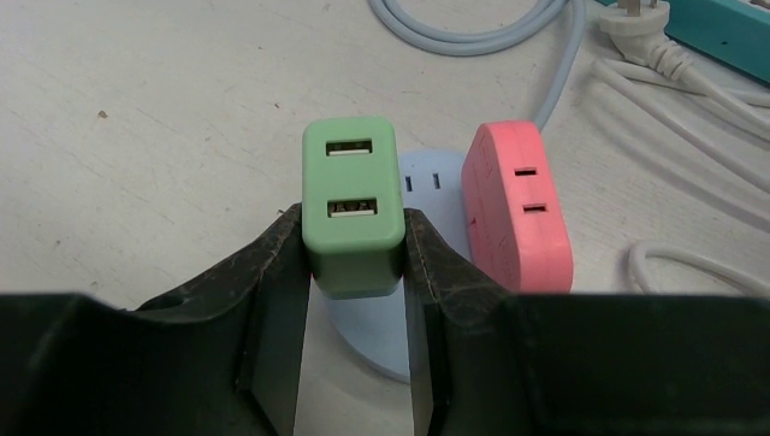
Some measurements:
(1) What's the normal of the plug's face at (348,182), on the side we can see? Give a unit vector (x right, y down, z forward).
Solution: [0.01, -0.39, -0.92]
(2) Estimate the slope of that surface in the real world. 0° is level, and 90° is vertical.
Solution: 4 degrees
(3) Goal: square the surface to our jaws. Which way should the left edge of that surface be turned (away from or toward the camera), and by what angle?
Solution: 0 degrees
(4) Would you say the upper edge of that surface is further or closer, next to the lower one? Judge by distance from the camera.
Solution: further
